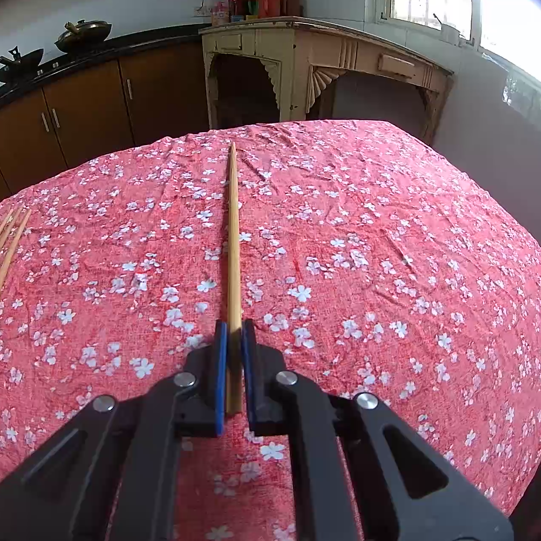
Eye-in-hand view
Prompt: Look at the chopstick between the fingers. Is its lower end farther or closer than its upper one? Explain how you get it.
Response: Ends: lower (234, 413); upper (233, 141)
Axis, upper to lower (right, down, forward): x=0.09, y=0.78, z=-0.62
Result: Closer

